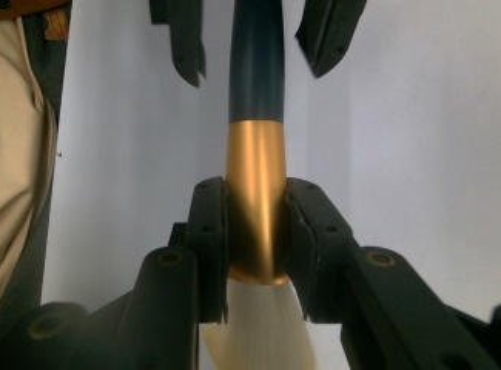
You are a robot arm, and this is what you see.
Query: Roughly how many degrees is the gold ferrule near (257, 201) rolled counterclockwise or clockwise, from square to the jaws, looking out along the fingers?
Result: CCW by 4°
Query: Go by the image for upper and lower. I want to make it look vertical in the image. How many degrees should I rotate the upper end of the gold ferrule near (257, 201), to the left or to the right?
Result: Turn it right by 3°
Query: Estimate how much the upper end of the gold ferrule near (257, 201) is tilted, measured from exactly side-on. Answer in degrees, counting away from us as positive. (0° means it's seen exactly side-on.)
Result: -5
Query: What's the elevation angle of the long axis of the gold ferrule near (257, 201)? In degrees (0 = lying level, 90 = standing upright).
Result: 3°
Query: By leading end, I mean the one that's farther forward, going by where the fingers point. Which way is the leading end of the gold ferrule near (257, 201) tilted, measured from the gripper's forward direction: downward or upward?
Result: Up
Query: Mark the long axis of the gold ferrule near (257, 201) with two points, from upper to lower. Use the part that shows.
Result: (252, 120) and (261, 284)
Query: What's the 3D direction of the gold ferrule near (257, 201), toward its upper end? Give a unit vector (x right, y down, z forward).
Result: (-0.05, -1.00, -0.04)
